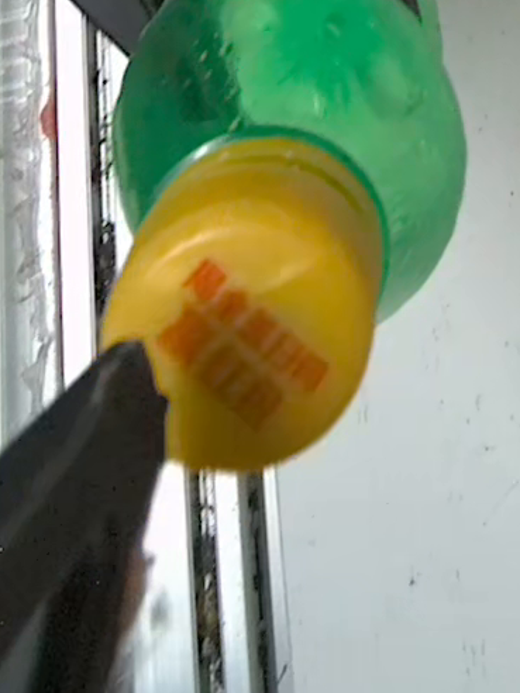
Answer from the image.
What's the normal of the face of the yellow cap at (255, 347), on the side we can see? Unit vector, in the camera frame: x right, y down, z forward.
x=-0.10, y=0.52, z=-0.85

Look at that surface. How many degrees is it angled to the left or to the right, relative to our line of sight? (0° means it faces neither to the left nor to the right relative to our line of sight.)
7 deg left.

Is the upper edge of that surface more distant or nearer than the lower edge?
Nearer.

